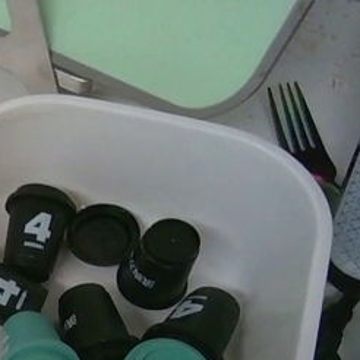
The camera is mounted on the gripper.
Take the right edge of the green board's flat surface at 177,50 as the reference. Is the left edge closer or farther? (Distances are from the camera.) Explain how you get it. Normal (right, down, forward): (-0.26, 0.21, -0.94)
Result: farther
